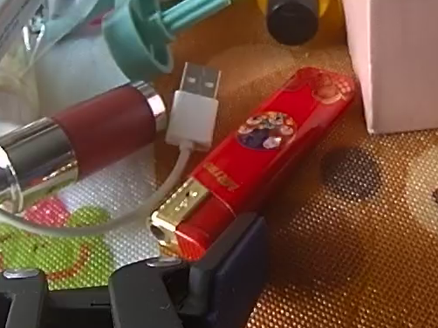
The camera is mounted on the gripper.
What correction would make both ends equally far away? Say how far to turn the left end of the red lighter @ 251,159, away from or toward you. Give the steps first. Ends: left 160,248; right 343,70
Axis, right to left (right, down, forward): [-0.62, 0.58, -0.53]
Result: turn it 36 degrees away from me
